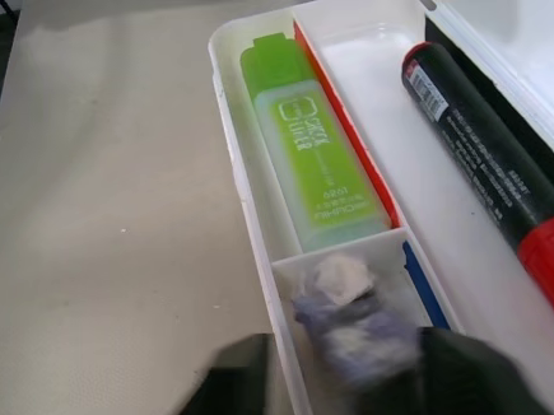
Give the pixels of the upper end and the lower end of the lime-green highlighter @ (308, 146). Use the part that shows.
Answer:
(263, 35) and (348, 245)
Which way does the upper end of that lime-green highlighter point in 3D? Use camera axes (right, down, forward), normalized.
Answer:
(-0.20, -0.67, 0.72)
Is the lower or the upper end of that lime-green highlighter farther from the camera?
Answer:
the upper end
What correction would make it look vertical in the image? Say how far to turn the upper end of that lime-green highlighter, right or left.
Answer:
turn it 22 degrees right
